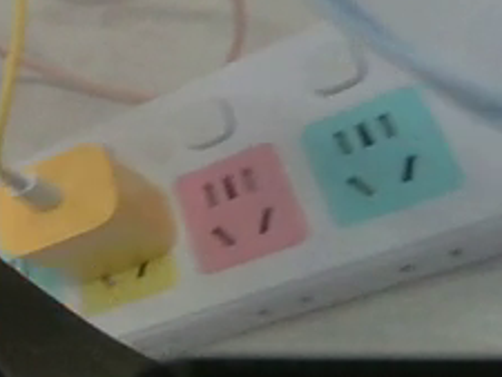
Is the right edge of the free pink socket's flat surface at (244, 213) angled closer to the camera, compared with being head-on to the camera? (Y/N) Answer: Y
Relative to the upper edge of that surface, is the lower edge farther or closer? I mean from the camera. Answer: Closer.
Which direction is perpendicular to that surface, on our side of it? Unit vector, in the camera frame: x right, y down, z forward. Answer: x=-0.34, y=-0.25, z=-0.91
